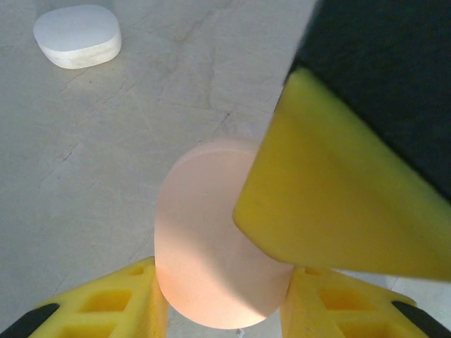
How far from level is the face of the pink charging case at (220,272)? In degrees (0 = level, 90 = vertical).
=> 37°
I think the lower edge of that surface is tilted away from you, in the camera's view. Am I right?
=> Yep
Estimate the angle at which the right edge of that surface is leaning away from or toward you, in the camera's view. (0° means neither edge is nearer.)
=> Toward by 4°
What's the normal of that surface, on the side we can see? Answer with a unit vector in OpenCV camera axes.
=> (-0.04, 0.28, -0.96)
